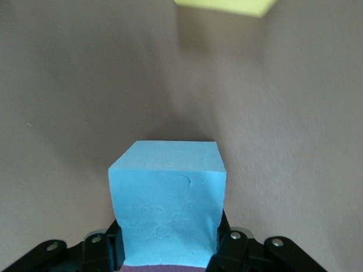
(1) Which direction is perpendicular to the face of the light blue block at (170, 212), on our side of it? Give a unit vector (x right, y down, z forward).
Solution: (-0.07, 0.23, -0.97)
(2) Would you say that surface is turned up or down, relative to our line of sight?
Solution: Down.
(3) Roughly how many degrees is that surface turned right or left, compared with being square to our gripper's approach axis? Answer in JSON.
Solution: {"direction": "left", "degrees": 3}
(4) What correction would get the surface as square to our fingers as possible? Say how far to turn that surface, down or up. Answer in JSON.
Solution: {"turn": "up", "degrees": 6}
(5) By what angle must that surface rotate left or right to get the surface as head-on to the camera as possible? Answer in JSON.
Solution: {"turn": "right", "degrees": 8}
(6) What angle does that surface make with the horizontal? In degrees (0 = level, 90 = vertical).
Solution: 2°.
